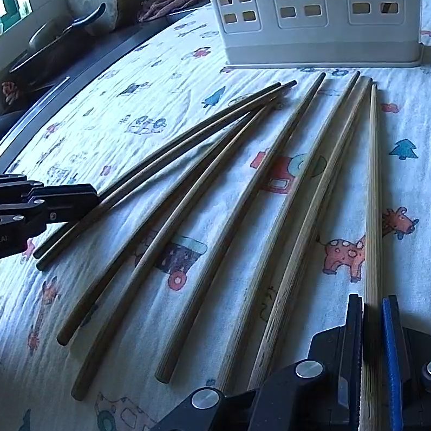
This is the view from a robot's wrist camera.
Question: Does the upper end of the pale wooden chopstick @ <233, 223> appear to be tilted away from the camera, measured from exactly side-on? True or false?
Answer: True

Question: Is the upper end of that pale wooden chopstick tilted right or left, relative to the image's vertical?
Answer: Right

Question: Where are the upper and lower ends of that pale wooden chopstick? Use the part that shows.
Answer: <325, 73> and <161, 382>

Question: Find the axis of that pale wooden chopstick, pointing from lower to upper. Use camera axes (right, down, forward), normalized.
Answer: [0.46, -0.77, 0.45]

